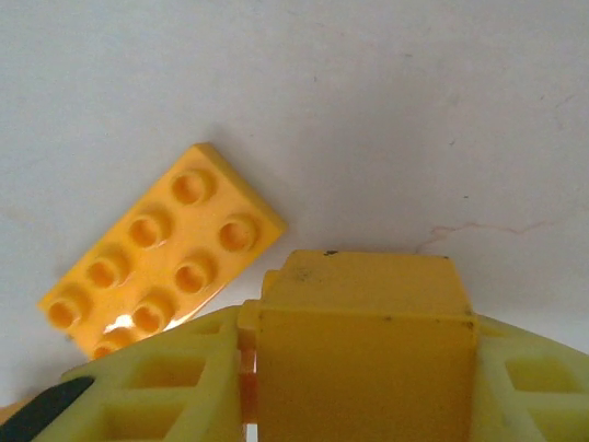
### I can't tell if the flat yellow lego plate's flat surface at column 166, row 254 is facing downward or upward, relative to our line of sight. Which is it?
Down

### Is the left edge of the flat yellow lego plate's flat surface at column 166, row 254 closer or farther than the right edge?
Farther

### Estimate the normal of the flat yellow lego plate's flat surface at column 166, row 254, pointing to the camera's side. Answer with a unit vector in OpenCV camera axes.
[-0.18, 0.21, -0.96]

